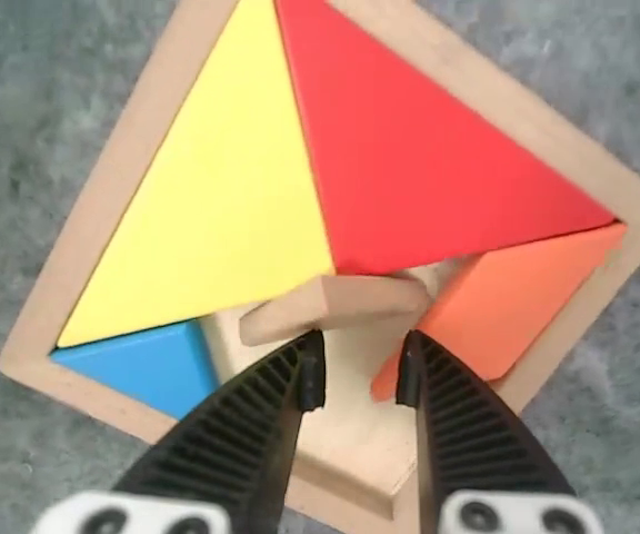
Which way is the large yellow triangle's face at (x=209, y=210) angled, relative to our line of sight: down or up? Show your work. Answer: Normal (right, down, forward): [-0.05, 0.26, -0.96]
Result: Down
